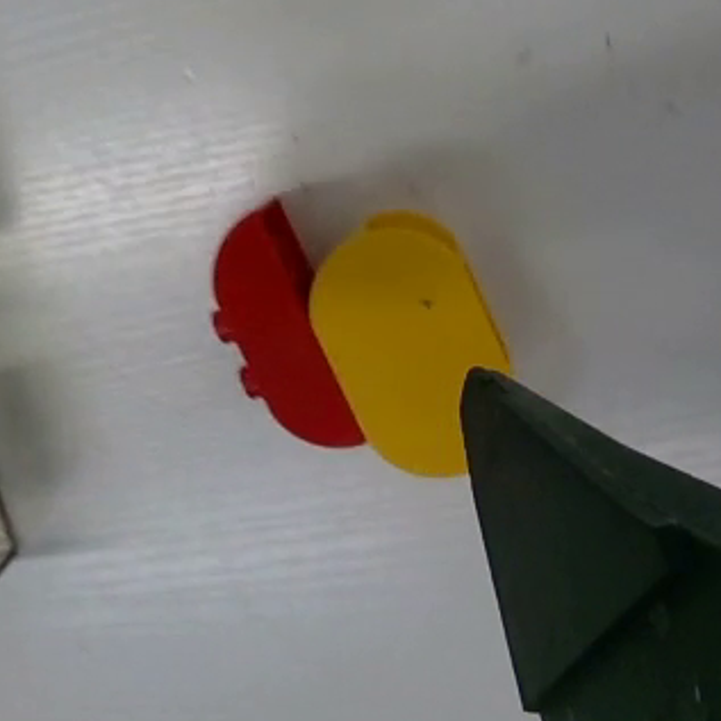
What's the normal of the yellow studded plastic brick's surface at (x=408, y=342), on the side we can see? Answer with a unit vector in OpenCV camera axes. [-0.10, 0.30, -0.95]
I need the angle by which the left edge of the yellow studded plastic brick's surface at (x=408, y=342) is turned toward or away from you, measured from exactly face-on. 3 degrees away from me.
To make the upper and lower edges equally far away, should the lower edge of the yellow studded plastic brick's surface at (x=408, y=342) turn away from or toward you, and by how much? Turn it 16 degrees toward me.
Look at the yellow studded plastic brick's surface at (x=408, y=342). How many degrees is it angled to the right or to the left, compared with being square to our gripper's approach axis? 16 degrees to the left.
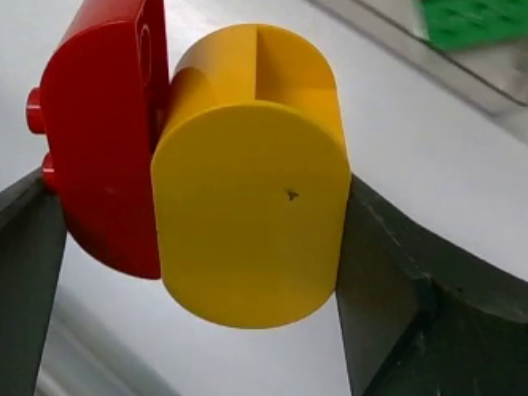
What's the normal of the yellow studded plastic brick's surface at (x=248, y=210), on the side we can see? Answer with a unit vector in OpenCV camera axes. [0.04, 0.59, -0.80]
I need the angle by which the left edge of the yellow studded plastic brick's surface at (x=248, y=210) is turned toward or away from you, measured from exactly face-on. 2 degrees toward me.
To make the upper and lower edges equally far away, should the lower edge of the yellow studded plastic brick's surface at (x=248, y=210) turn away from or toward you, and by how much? Turn it 38 degrees toward me.
